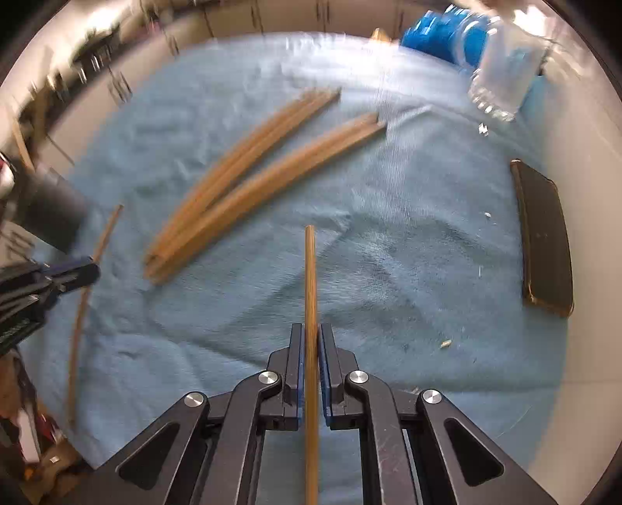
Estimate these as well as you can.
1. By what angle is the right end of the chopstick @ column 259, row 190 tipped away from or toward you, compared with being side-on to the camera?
14° away from me
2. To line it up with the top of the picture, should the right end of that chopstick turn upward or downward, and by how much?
Turn it 35° downward
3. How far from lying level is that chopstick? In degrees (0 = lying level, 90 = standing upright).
1°
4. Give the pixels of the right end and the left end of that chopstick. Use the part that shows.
column 381, row 118 and column 150, row 280
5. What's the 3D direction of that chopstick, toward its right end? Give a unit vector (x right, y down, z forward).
[0.77, -0.61, 0.19]
